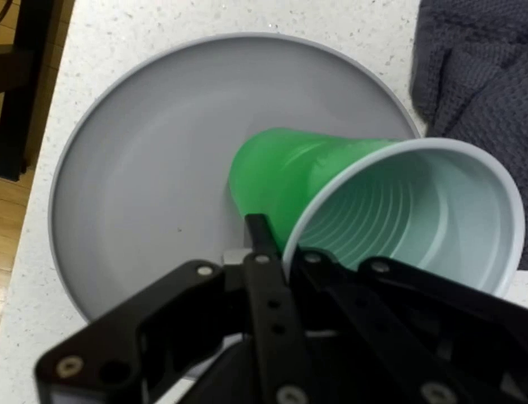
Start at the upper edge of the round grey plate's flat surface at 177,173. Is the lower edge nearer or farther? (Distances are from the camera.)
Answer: farther
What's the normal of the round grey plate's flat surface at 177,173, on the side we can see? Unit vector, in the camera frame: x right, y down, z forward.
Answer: [0.22, 0.38, -0.90]
